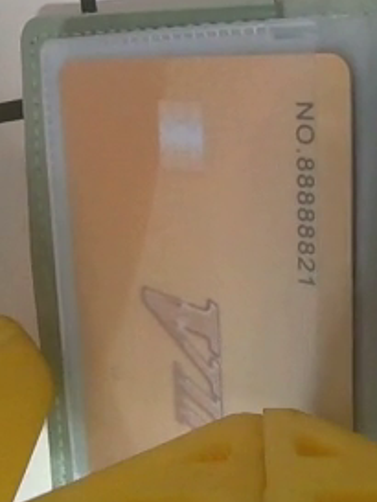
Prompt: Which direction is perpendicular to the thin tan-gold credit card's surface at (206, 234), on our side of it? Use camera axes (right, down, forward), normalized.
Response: (-0.65, 0.20, -0.73)

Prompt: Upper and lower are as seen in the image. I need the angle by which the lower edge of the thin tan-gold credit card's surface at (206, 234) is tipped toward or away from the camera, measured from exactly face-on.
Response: Away by 14 degrees

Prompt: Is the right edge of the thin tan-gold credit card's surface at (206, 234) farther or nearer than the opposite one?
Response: Nearer

